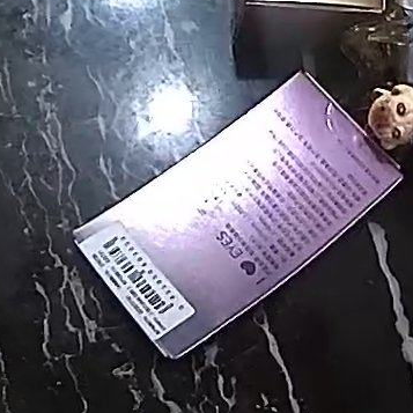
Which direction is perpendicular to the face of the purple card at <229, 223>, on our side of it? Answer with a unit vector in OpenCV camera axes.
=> (0.07, -0.16, -0.98)
